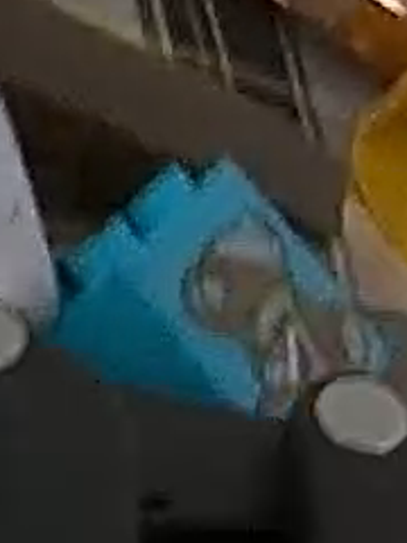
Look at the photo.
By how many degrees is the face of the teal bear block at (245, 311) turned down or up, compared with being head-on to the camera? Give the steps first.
Normal (right, down, forward): (0.18, -0.45, -0.87)
Result: 26° up
